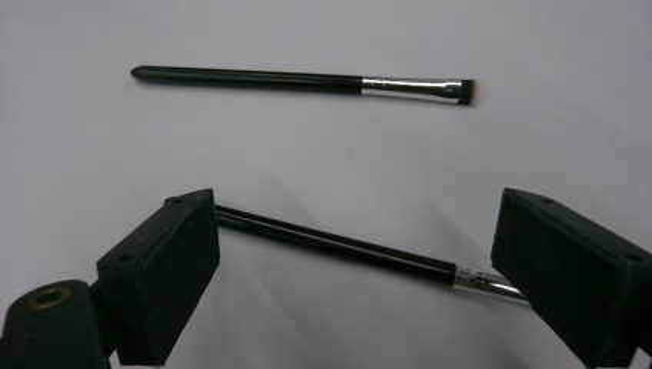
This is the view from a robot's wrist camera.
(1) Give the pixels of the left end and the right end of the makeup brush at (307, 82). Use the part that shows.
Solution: (131, 73) and (473, 91)
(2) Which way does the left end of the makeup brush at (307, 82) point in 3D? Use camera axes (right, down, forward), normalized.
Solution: (-1.00, -0.07, 0.06)
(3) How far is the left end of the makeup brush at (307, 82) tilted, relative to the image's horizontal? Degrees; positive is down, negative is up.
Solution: -3
